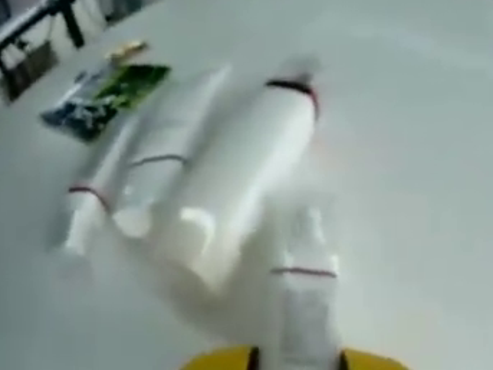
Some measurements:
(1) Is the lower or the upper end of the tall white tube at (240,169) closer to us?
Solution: Lower
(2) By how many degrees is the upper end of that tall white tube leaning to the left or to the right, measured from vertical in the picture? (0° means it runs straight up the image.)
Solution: Right by 34°
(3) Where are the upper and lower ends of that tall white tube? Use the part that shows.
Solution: (308,75) and (177,268)
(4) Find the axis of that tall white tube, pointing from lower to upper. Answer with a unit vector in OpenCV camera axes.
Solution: [0.46, -0.73, 0.51]
